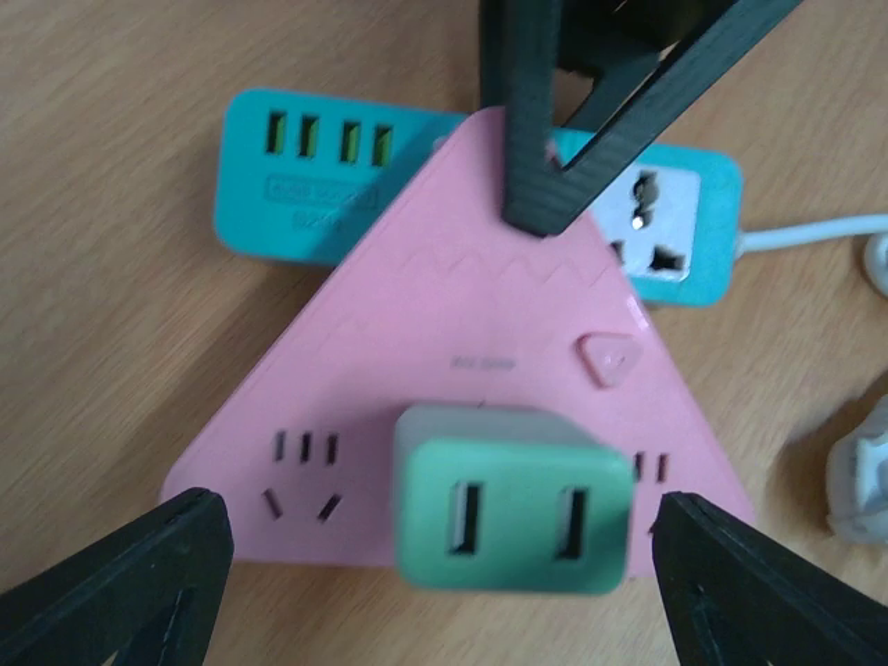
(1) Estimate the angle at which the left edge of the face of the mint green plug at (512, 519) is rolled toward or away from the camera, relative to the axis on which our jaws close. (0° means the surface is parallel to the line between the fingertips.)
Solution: toward the camera by 6°
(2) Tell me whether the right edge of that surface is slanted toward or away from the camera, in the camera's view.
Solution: away from the camera
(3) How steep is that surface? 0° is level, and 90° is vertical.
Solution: 17°
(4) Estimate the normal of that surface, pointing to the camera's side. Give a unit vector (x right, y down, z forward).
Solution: x=0.10, y=0.02, z=-0.99
